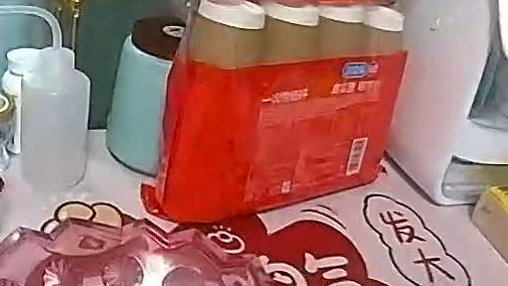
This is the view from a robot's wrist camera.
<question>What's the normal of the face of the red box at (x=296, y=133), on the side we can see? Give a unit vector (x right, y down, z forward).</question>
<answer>[0.62, 0.43, -0.65]</answer>
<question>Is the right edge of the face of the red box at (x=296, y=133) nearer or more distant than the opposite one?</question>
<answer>more distant</answer>
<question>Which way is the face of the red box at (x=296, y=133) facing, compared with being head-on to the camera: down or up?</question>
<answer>down</answer>
